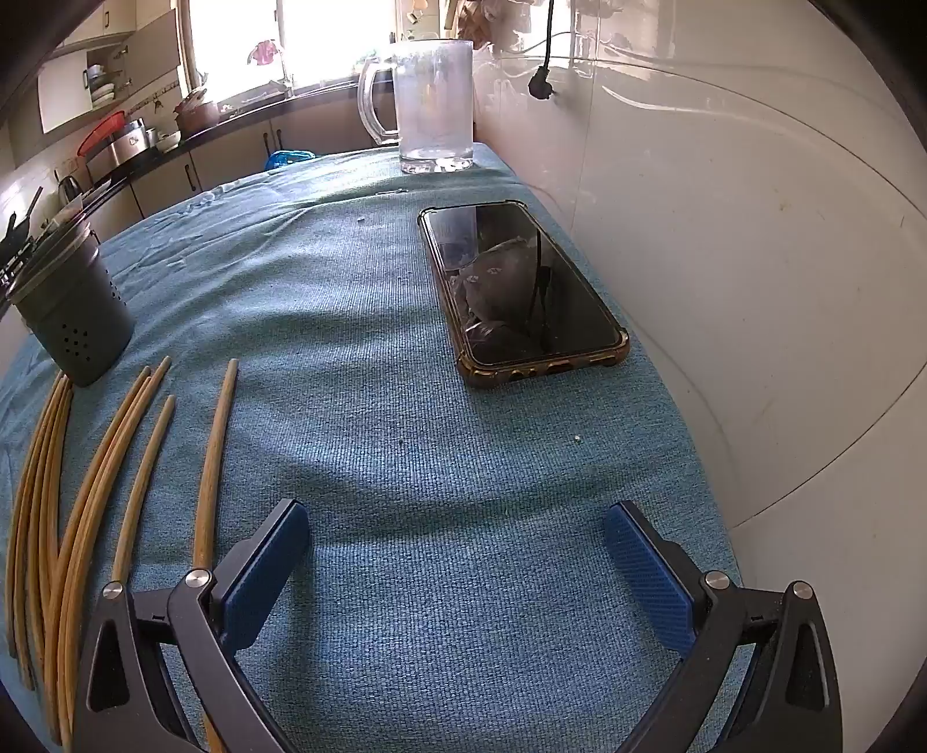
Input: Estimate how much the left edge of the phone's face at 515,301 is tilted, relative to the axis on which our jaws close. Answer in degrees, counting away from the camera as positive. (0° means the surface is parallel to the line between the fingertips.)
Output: 4
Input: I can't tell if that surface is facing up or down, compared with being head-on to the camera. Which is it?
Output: Up.
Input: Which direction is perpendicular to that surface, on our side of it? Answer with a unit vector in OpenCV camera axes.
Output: x=-0.04, y=-0.62, z=-0.78
